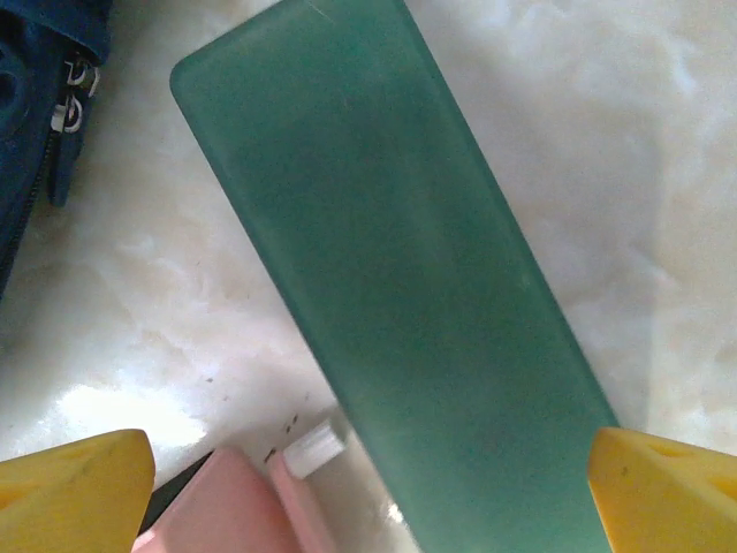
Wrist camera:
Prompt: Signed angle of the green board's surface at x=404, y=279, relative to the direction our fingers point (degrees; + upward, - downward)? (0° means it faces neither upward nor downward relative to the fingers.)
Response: 19

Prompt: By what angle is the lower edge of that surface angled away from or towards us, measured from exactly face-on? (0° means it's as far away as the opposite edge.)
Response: 7° away

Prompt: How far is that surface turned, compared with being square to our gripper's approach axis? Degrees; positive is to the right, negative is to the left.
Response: -5

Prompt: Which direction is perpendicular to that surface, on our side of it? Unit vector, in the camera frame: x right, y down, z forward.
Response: (-0.07, 0.11, -0.99)

